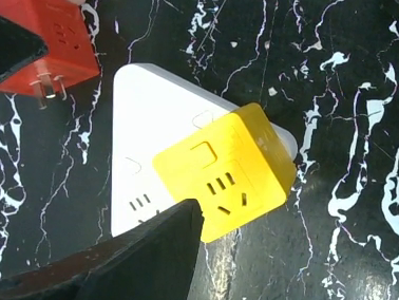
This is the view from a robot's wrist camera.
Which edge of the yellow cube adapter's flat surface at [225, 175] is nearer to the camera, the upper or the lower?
Upper.
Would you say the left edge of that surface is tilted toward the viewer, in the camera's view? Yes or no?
No.
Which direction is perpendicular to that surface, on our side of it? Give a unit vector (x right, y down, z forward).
[-0.32, 0.20, -0.93]
